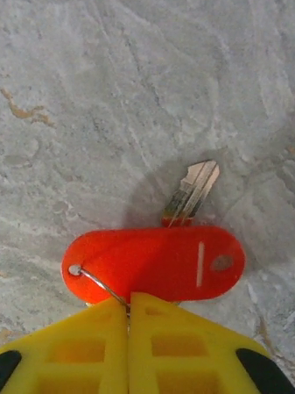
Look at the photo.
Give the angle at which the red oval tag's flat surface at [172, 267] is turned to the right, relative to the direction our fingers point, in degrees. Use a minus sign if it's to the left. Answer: 1
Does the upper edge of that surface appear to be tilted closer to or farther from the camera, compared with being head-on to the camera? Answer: Closer
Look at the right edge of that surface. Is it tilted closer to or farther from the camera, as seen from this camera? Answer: Farther
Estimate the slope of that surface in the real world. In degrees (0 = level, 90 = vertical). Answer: 4 degrees
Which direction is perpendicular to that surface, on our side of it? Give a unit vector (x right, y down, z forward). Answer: (0.08, 0.19, -0.98)
